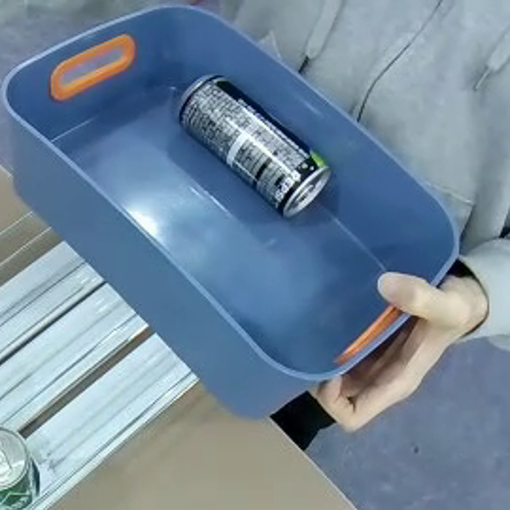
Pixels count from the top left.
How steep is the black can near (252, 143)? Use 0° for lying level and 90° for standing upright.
1°
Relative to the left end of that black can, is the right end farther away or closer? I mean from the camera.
closer
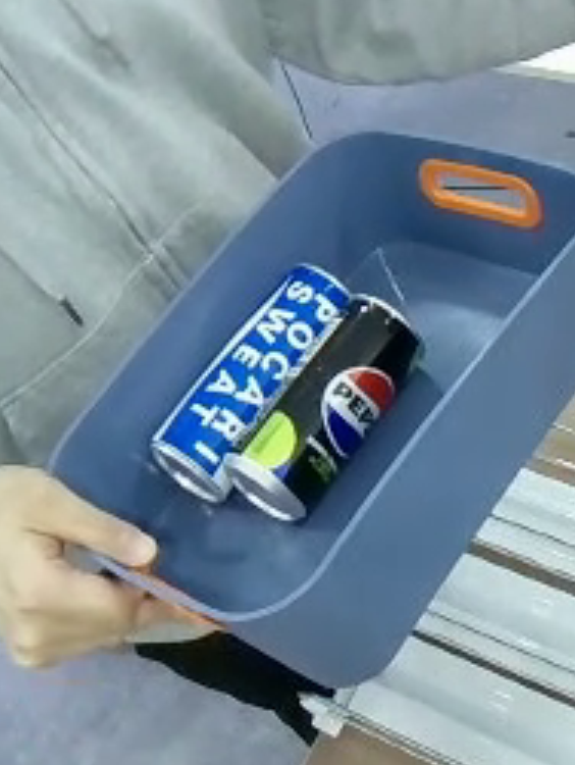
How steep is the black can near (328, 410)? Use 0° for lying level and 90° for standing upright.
1°
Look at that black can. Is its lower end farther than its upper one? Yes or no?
no
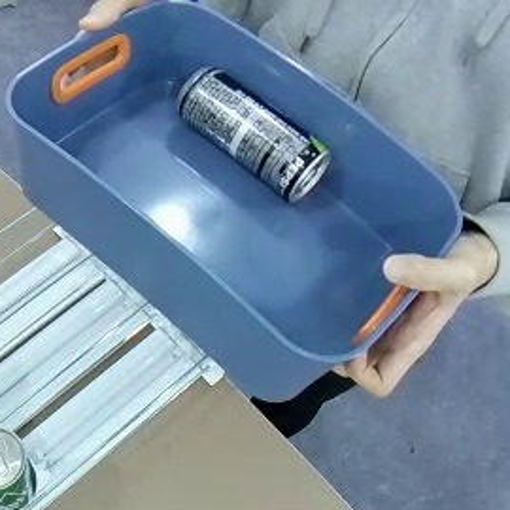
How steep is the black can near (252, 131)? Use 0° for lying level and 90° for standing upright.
1°
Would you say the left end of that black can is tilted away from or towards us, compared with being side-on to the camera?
away
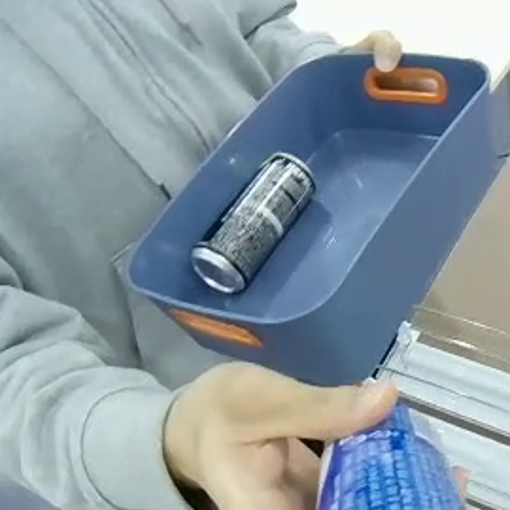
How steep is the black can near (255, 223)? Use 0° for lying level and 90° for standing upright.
1°
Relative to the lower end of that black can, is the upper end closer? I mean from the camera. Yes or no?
no
